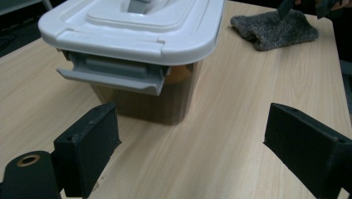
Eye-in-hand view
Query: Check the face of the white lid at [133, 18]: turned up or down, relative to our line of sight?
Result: up
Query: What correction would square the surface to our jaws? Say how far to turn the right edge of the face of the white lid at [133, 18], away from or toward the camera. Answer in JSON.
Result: {"turn": "away", "degrees": 1}
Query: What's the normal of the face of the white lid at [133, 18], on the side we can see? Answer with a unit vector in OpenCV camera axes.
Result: x=-0.01, y=-0.66, z=-0.75
